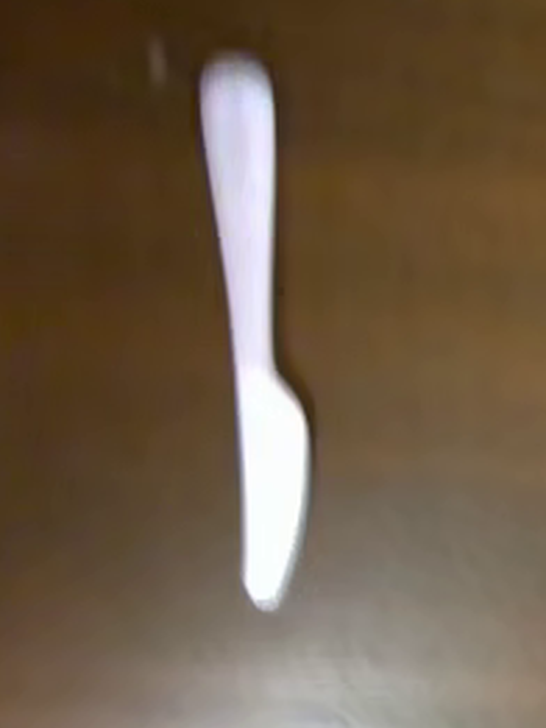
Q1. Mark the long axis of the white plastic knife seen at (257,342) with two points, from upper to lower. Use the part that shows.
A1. (229,53) and (284,608)

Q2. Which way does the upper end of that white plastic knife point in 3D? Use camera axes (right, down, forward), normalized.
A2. x=-0.07, y=-1.00, z=-0.04

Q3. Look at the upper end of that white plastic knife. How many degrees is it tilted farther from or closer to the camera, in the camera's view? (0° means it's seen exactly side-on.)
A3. 1 degree closer

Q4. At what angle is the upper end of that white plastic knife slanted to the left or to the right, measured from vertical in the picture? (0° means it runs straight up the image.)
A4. 6 degrees left

